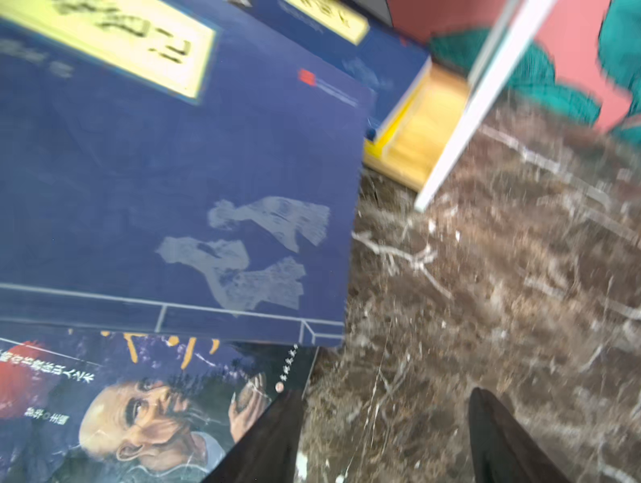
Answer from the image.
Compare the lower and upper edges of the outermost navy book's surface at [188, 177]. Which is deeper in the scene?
the upper edge
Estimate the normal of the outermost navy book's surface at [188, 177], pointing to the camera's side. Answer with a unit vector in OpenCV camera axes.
(0.25, -0.23, -0.94)
